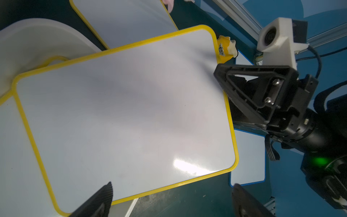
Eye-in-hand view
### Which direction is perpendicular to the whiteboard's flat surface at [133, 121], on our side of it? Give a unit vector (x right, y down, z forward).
x=0.03, y=0.06, z=-1.00

